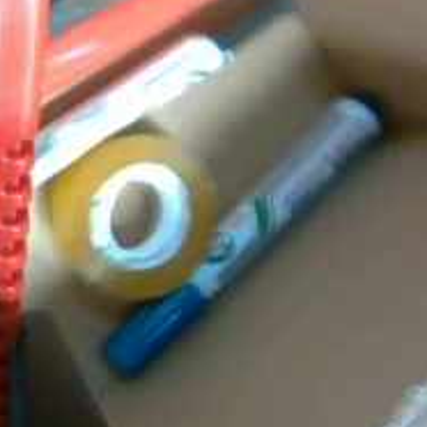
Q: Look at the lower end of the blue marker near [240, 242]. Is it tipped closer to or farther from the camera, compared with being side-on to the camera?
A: closer
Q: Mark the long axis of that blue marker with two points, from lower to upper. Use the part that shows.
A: [118, 369] and [370, 105]
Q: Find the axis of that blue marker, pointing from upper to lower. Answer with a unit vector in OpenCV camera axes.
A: [-0.63, 0.69, -0.35]
